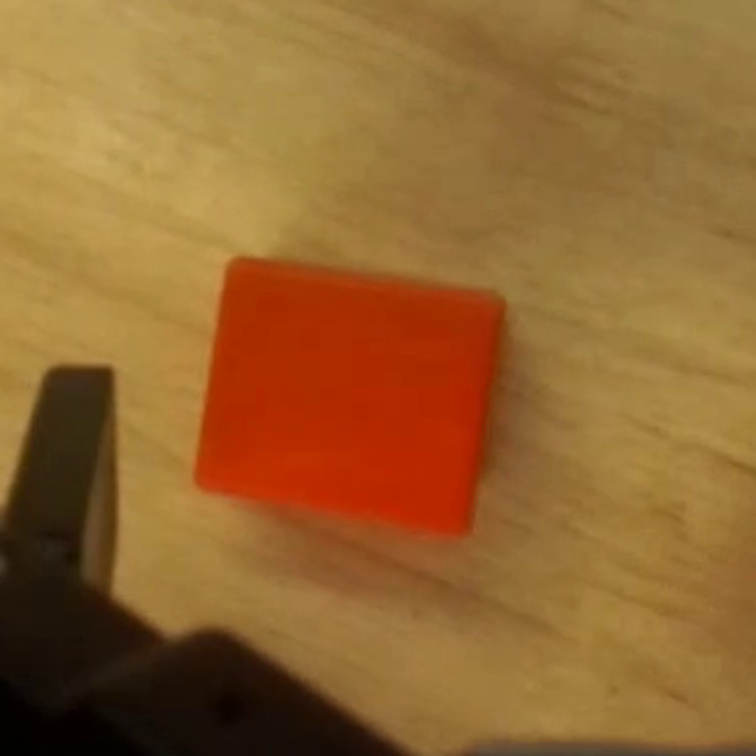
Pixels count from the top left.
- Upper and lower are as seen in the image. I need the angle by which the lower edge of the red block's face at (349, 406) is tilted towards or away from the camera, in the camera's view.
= 5 deg away
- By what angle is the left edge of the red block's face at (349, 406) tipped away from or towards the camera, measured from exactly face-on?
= 7 deg away
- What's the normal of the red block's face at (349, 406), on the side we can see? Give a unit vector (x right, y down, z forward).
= (-0.11, 0.07, -0.99)
